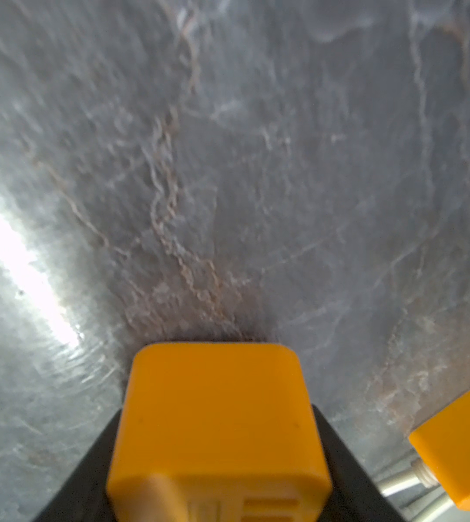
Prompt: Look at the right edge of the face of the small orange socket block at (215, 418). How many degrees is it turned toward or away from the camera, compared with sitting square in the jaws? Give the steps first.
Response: Normal (right, down, forward): x=0.09, y=-0.76, z=-0.64
Line between the fingertips: x=1.00, y=-0.01, z=0.09
Result: 2° away

